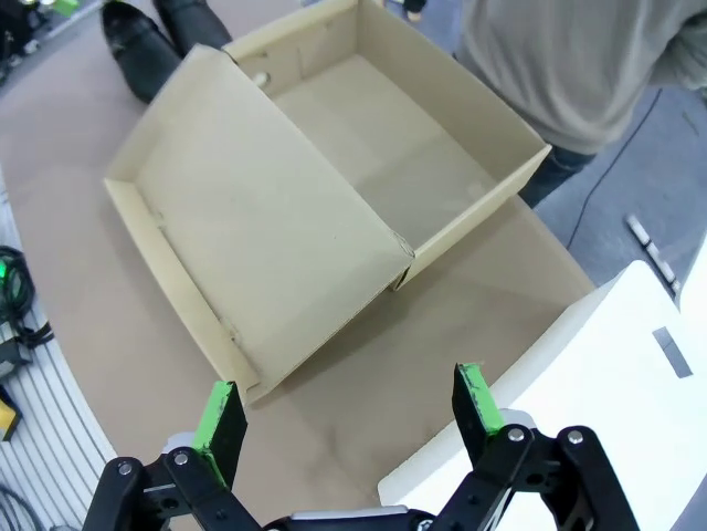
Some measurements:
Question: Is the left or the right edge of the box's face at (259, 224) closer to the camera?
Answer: right

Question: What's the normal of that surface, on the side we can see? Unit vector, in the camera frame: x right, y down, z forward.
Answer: x=-0.41, y=0.09, z=-0.91

